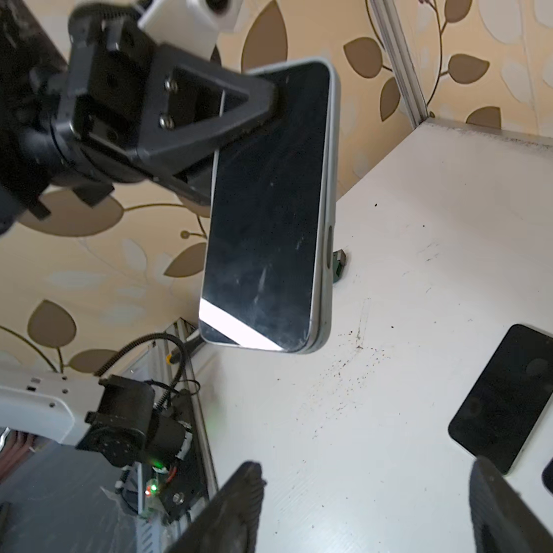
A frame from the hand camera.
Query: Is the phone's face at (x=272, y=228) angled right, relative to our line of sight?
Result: nope
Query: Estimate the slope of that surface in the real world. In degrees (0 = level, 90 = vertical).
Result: 32 degrees
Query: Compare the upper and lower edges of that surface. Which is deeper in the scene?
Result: the upper edge
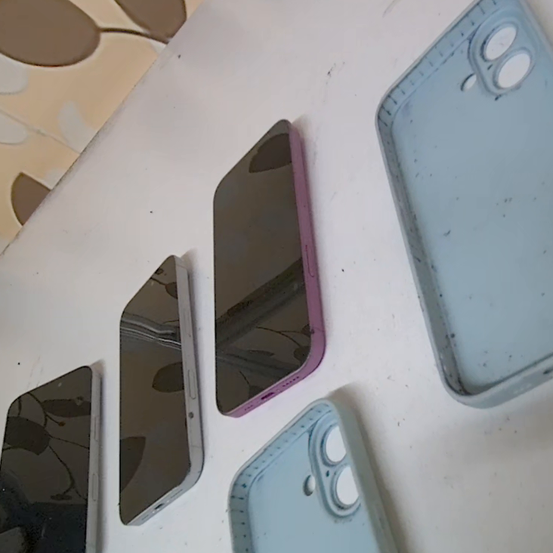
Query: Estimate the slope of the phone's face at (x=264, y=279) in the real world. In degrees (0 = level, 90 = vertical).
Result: 2 degrees
